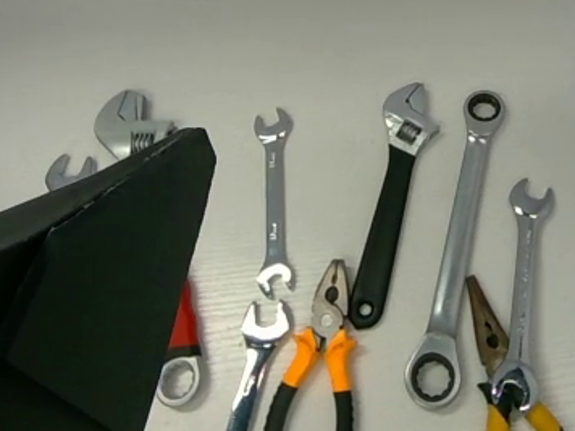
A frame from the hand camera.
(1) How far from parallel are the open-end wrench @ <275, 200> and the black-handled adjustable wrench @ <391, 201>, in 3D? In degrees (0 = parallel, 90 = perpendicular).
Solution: 19°
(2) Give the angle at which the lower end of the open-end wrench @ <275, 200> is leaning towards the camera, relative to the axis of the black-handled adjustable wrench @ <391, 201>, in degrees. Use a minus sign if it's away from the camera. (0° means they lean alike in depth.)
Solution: 7
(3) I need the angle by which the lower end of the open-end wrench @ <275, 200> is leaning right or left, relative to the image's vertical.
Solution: Right by 1°
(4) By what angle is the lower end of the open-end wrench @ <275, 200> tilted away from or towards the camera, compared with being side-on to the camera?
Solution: Towards the camera by 24°
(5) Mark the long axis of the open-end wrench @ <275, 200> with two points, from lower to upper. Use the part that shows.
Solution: <276, 297> and <274, 108>
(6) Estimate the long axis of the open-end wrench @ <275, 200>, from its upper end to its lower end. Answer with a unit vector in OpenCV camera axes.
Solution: [0.04, 0.93, -0.37]
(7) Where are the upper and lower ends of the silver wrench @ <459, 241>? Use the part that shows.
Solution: <488, 91> and <426, 407>
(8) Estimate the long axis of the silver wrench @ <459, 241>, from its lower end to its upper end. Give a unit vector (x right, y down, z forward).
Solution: [0.31, -0.91, 0.28]
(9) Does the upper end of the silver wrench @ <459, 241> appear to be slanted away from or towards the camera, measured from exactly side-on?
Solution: Away from the camera
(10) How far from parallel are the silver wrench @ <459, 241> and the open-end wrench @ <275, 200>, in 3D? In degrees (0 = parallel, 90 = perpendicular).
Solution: 21°
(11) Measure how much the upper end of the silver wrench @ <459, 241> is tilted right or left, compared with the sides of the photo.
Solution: Right by 11°
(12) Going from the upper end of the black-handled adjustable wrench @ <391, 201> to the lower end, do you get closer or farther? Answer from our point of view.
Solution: Closer
